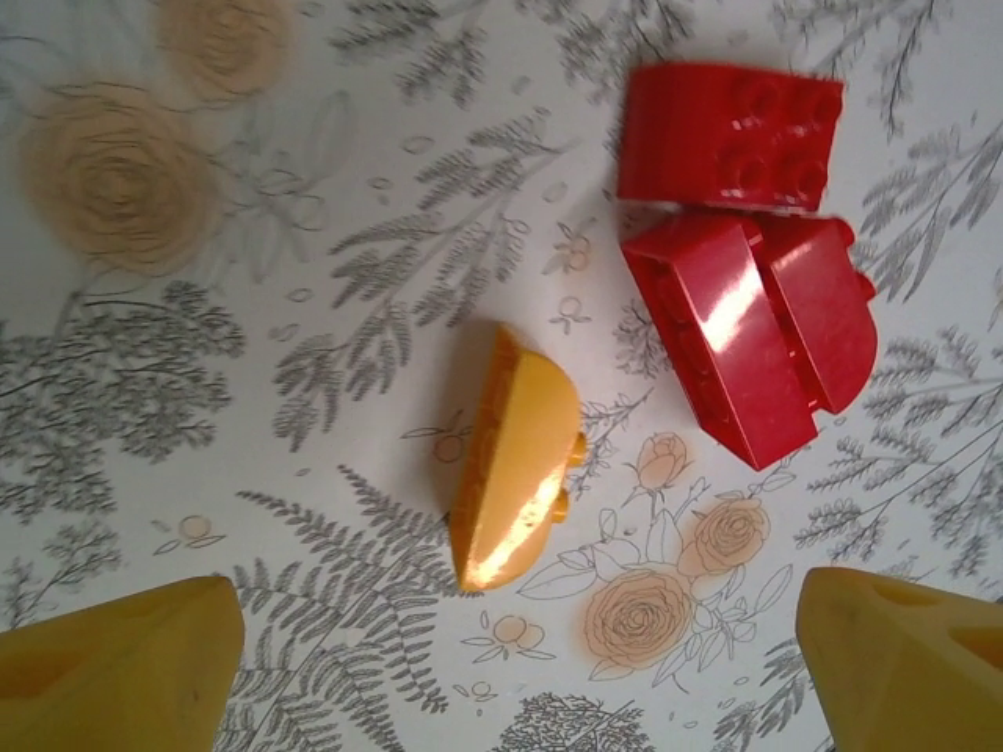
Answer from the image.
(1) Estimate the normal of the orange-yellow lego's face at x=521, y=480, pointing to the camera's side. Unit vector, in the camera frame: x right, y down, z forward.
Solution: [0.16, 0.28, -0.95]
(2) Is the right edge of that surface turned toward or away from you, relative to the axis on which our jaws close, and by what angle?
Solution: 10 deg away from me
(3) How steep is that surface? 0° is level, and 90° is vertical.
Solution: 1 deg
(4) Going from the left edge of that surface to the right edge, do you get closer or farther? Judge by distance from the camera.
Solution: Farther
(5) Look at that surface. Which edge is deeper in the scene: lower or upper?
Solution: The lower edge
